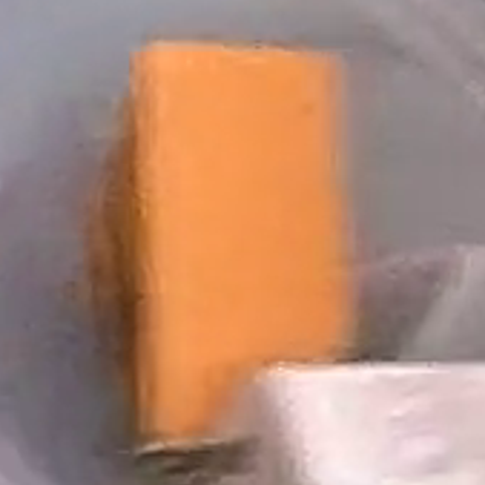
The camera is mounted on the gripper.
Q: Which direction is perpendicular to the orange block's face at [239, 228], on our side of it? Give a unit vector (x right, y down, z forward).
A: [0.46, -0.09, -0.88]
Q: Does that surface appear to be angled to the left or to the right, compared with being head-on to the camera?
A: right
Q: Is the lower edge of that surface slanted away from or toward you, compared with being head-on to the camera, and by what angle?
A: toward by 6 deg
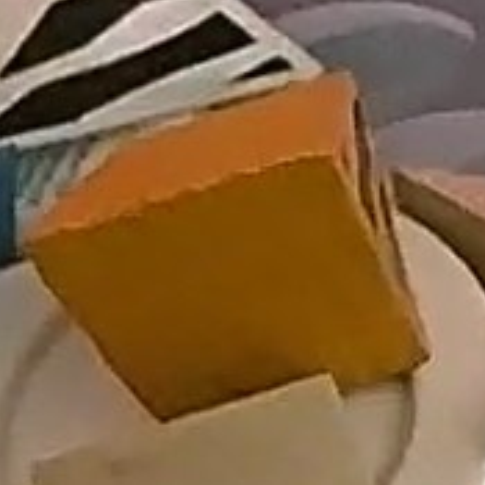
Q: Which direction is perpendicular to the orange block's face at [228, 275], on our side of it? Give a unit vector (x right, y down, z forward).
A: [0.12, 0.75, -0.65]
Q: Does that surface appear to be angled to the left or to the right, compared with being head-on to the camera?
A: right
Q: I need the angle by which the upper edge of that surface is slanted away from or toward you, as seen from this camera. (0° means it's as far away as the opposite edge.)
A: toward by 50 deg
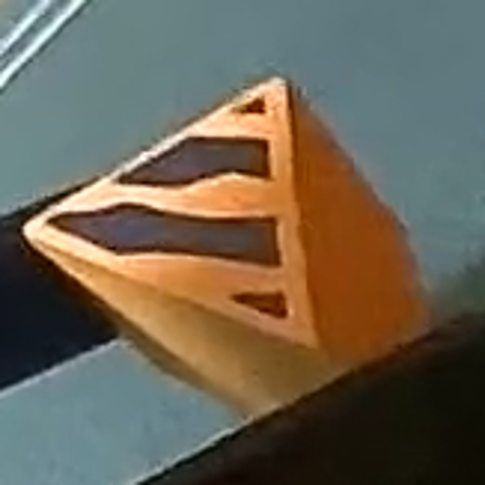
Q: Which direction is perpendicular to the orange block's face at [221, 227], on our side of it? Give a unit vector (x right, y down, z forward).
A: [-0.57, -0.56, -0.61]
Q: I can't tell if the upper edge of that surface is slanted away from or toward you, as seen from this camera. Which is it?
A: away
